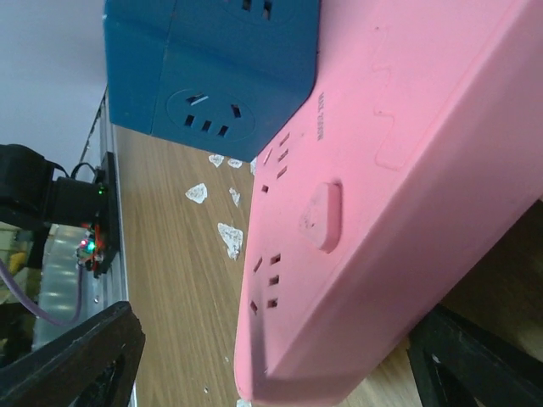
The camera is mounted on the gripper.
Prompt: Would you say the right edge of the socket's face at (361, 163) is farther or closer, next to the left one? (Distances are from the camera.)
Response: Closer.

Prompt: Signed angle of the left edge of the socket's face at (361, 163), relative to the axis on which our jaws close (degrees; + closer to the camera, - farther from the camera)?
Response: -64

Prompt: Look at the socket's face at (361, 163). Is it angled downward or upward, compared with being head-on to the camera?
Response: Upward.

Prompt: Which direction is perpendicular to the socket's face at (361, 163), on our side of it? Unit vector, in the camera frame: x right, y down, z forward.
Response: [-0.90, -0.21, -0.37]

